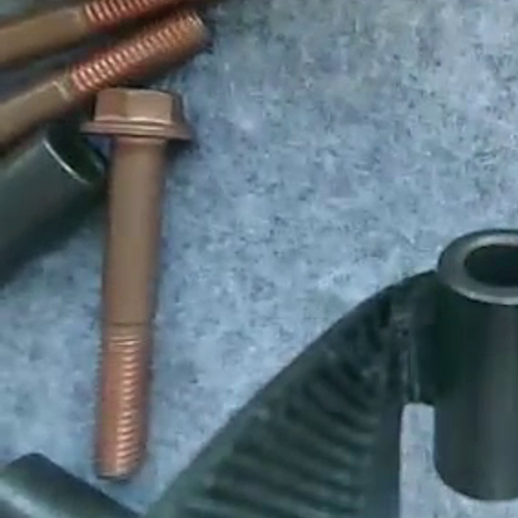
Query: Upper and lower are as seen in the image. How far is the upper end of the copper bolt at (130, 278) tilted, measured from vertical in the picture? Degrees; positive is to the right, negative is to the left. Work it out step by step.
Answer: Ends: upper (142, 89); lower (118, 479)
Result: 3
